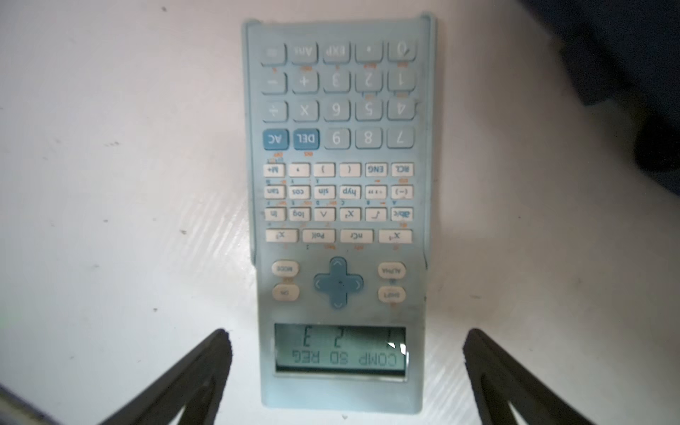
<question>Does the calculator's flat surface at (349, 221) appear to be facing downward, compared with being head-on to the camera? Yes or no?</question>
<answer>yes</answer>
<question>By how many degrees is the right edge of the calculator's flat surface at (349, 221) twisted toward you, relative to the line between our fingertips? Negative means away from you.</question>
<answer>2</answer>
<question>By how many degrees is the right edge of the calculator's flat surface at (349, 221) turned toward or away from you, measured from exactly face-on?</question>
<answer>toward me by 1°</answer>
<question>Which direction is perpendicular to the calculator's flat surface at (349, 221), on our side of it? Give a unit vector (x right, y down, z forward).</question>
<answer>[-0.05, 0.12, -0.99]</answer>
